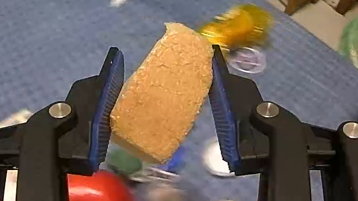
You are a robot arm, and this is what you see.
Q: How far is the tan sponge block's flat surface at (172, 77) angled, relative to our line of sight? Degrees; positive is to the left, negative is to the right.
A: -6
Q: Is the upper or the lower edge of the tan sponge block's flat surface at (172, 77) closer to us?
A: Lower.
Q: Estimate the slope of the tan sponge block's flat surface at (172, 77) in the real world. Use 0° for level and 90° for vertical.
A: 10 degrees.
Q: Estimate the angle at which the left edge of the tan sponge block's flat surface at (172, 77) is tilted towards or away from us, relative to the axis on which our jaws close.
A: 4 degrees towards.
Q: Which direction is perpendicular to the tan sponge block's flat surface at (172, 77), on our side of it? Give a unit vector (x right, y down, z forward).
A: (0.12, -0.30, -0.95)
